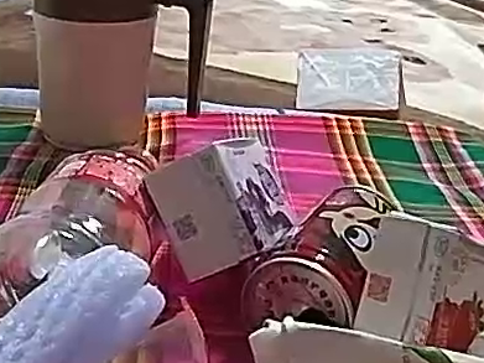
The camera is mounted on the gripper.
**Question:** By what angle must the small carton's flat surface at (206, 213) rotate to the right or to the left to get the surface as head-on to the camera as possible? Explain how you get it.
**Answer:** Normal (right, down, forward): [-0.27, 0.02, -0.96]
Result: Turn it to the right by 18°

